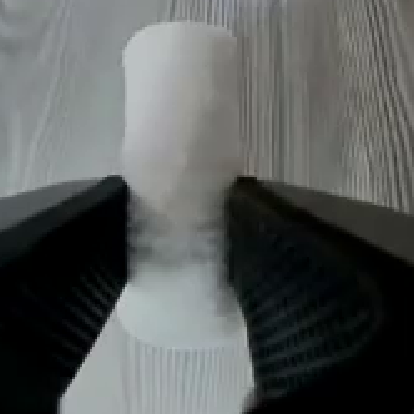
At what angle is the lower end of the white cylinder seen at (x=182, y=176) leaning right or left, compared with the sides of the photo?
3 degrees left
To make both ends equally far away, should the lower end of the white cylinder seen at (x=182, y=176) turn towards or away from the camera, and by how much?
Turn it 8 degrees towards the camera
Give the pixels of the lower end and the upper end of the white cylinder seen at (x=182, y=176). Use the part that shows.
(x=174, y=346) and (x=188, y=23)
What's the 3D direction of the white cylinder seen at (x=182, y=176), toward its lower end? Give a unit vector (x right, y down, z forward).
x=-0.04, y=0.98, z=0.20
